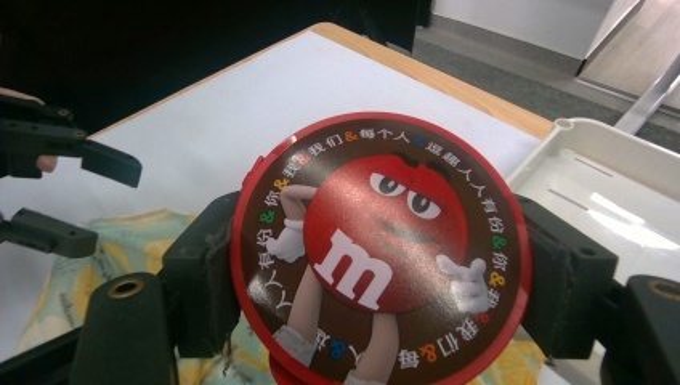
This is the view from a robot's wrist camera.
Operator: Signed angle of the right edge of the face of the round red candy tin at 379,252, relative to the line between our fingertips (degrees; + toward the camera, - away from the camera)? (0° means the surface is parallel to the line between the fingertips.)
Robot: 1
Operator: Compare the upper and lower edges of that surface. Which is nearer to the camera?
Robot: Lower
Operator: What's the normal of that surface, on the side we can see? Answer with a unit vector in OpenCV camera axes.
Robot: (0.00, -0.39, -0.92)
